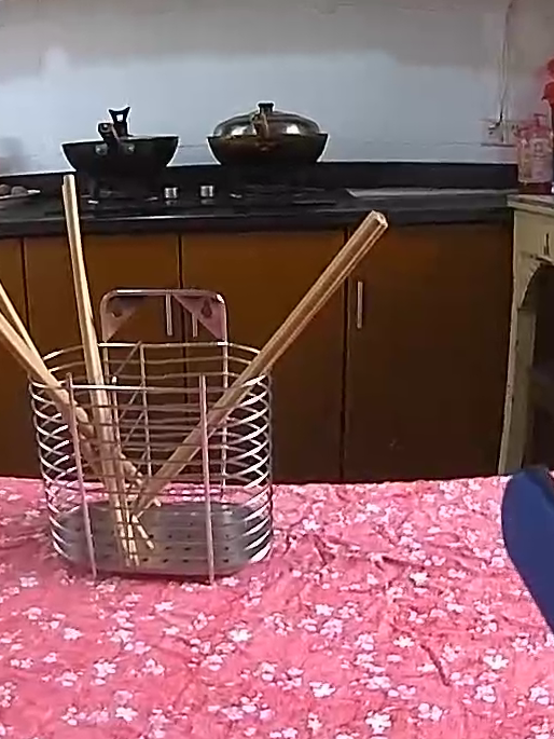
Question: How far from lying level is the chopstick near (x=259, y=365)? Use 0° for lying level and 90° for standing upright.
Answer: 51°

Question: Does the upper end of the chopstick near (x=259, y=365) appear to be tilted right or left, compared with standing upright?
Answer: right

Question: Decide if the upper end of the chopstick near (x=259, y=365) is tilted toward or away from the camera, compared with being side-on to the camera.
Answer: toward

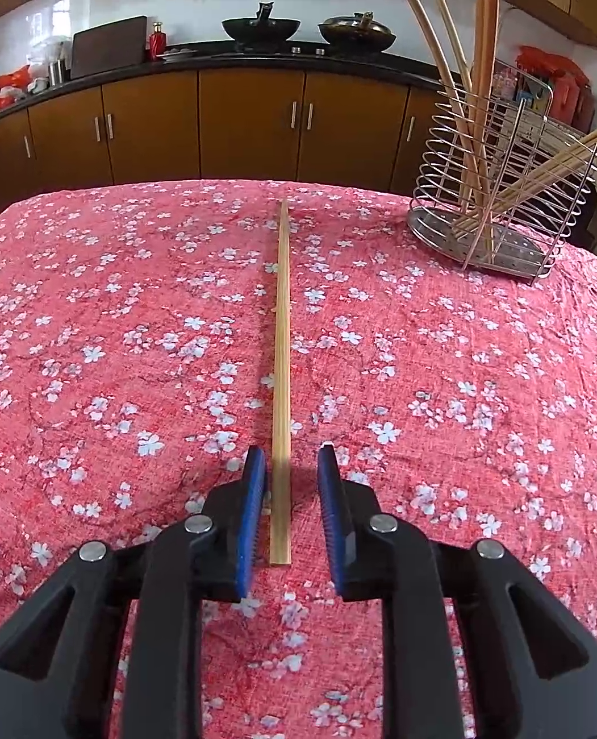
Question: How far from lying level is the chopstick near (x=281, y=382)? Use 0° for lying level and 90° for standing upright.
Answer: 0°

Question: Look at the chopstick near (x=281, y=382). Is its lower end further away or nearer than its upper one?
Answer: nearer

